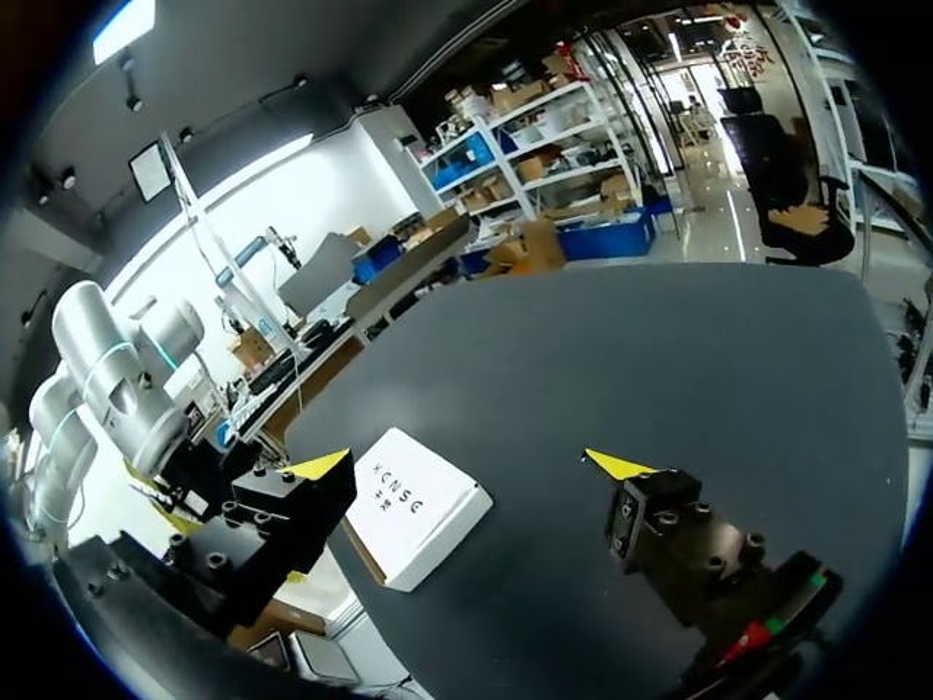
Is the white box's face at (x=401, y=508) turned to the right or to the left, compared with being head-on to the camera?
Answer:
to the left
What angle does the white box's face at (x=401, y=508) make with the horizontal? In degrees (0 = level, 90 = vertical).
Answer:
1°
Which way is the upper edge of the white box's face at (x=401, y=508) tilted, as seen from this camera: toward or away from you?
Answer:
away from me
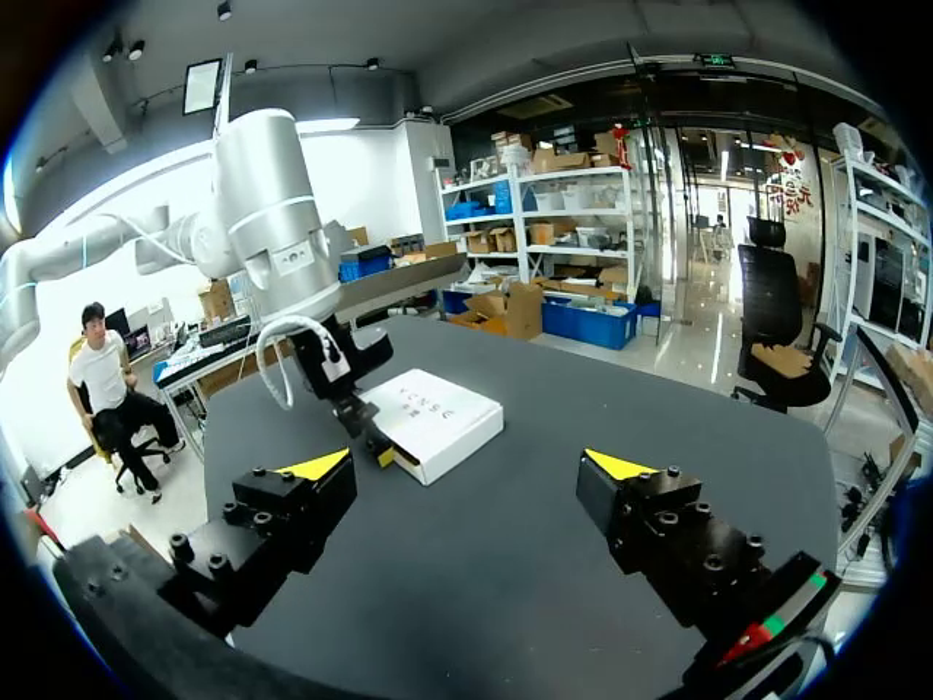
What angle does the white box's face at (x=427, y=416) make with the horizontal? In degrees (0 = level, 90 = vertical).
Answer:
1°
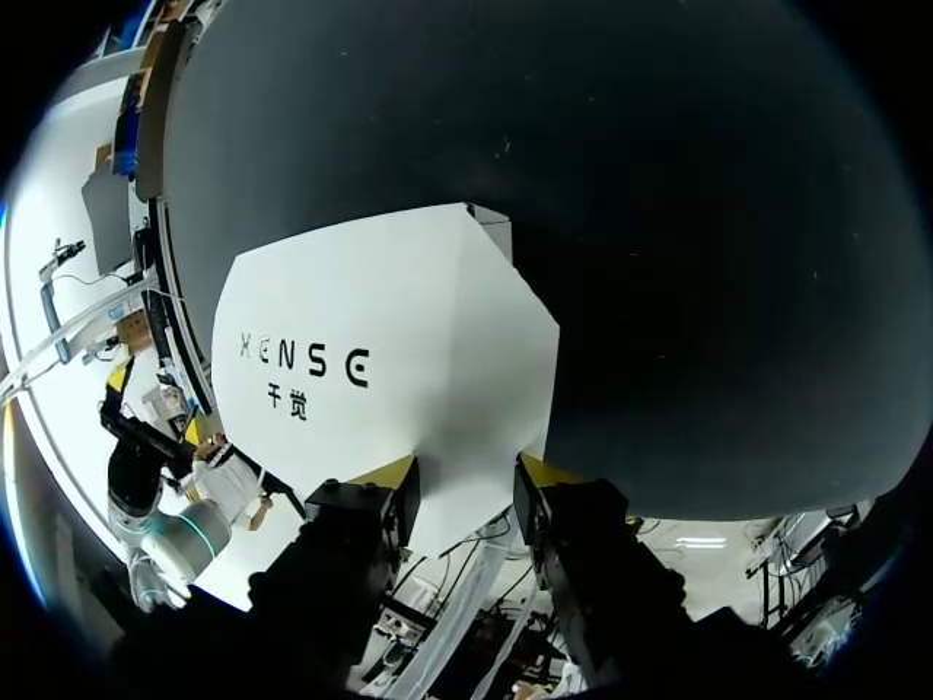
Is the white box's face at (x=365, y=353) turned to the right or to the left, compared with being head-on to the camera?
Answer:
to the left
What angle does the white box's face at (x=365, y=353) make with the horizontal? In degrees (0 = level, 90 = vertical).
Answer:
21°
